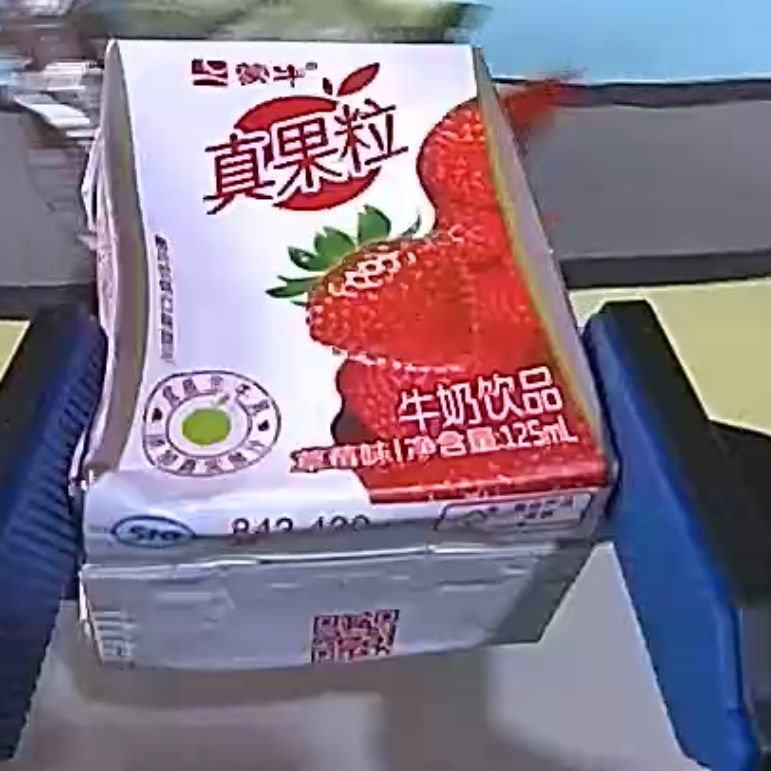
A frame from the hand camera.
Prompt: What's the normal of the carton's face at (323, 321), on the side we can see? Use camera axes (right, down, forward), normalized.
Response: [0.09, -0.53, -0.84]

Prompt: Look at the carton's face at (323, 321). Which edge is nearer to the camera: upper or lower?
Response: lower

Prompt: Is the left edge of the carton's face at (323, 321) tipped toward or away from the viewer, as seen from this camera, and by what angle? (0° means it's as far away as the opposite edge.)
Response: toward by 4 degrees

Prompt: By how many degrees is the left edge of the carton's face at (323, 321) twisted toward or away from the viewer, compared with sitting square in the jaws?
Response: toward by 3 degrees

